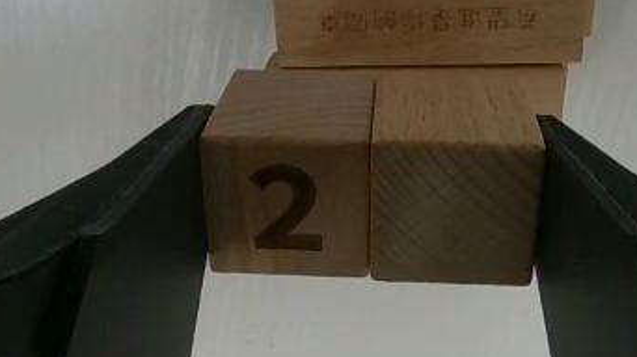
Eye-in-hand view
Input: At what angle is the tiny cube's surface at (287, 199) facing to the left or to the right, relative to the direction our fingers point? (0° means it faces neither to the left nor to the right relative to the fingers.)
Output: 4° left
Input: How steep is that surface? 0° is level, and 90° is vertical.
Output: 2°
